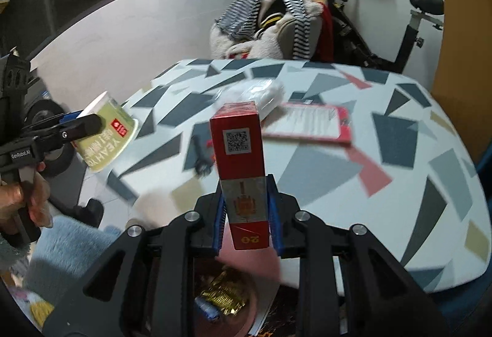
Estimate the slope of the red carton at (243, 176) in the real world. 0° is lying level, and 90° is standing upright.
67°

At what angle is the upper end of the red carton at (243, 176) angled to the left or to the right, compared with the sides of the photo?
7° to the left

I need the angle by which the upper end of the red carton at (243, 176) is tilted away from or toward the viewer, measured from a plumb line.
21° away from the viewer

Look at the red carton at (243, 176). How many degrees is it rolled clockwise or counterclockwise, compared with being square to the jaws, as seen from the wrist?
6° counterclockwise

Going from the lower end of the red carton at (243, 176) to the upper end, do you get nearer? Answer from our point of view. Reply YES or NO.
YES

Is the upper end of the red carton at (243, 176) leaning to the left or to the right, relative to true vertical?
To the right

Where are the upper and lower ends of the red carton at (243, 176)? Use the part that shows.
(234, 102) and (252, 249)

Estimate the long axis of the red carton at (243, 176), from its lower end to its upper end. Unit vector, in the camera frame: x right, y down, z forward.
[-0.10, -0.88, -0.47]

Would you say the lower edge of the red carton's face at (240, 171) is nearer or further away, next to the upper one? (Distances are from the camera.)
Further away

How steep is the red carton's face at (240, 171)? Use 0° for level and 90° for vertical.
68°

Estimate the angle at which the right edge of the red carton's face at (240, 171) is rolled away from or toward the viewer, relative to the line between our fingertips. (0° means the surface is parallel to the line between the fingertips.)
0°

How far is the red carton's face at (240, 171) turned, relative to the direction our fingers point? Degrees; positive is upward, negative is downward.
-3

